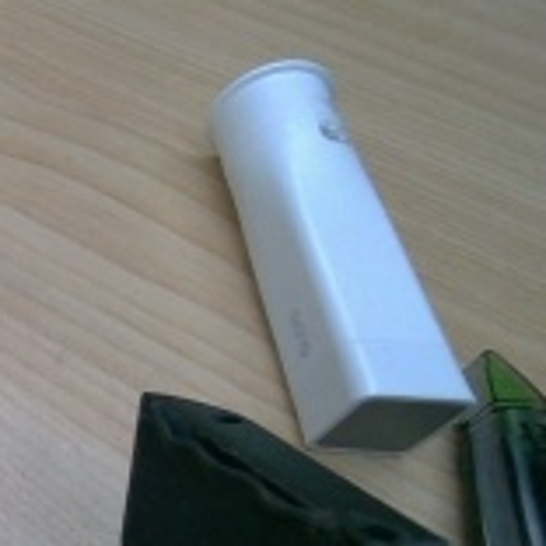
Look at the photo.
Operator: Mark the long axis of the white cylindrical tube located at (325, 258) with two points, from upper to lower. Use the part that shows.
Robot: (250, 73) and (403, 449)
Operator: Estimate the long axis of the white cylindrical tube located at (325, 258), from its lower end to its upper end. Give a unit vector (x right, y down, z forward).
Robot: (-0.26, -0.77, 0.58)
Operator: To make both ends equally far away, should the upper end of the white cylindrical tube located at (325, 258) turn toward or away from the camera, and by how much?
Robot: Turn it 37 degrees toward the camera
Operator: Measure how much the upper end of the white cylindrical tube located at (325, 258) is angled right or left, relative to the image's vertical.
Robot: 22 degrees left
